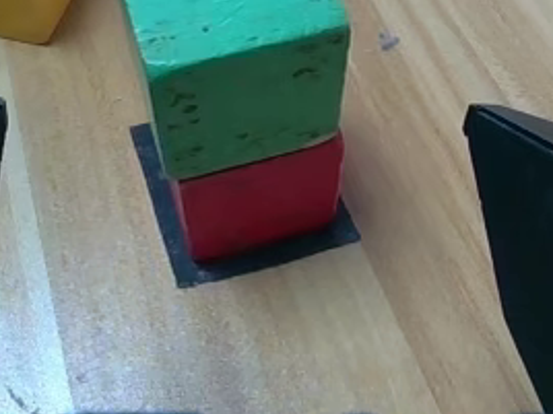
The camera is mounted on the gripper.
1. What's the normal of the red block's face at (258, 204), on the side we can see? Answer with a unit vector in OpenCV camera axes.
x=0.32, y=0.82, z=-0.48
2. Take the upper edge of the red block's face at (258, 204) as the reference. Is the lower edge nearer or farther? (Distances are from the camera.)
Farther
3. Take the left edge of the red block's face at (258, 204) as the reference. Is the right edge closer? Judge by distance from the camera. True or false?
False
